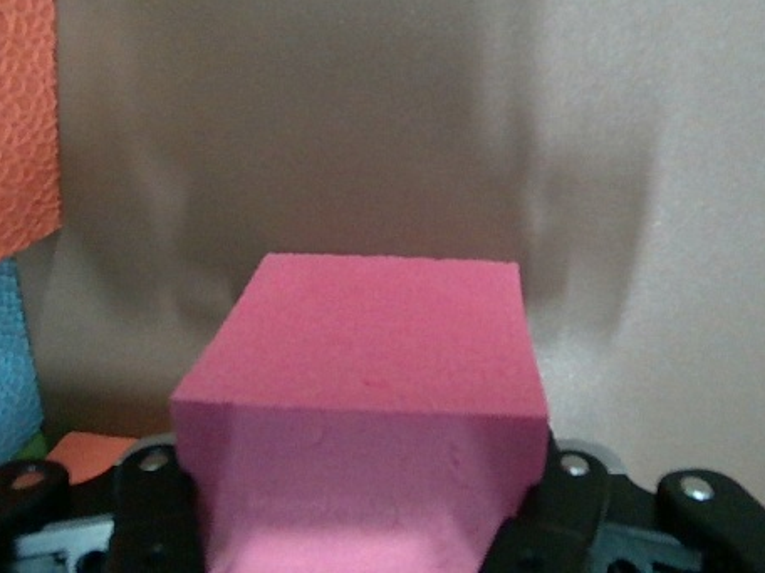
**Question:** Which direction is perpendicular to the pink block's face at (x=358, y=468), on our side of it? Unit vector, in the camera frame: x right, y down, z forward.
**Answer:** [-0.09, 0.43, -0.90]

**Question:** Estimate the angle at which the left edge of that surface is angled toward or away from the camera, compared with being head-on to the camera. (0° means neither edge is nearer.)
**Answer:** 9 degrees away

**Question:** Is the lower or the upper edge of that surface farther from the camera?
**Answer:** lower

